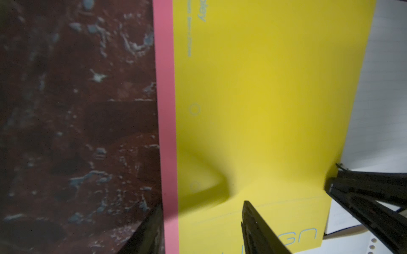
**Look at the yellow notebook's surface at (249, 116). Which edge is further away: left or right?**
Right.

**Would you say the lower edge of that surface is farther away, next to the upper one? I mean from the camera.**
Yes.

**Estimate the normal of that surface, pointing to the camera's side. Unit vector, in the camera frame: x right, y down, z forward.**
[0.22, 0.22, -0.95]

